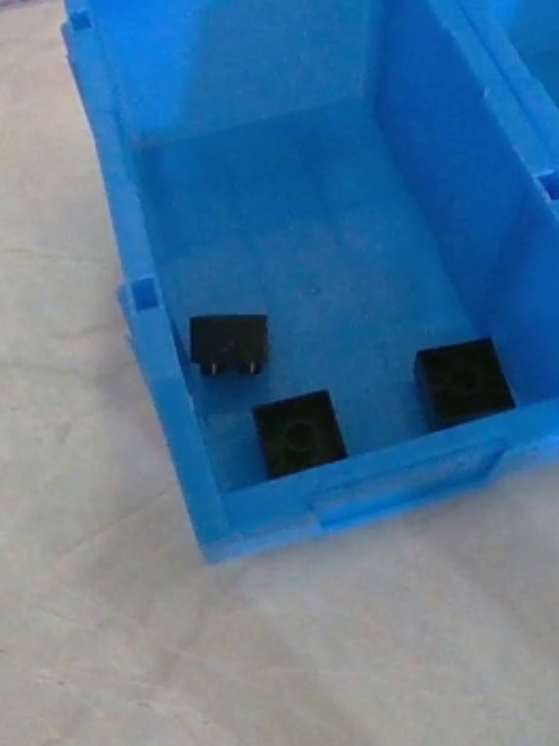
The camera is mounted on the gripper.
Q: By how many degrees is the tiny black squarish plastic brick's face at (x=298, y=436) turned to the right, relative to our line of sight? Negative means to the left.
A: 2
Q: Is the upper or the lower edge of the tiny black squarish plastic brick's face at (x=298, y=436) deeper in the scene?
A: The upper edge.
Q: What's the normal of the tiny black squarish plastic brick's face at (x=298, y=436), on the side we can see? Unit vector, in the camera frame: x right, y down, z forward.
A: (0.01, -0.41, -0.91)
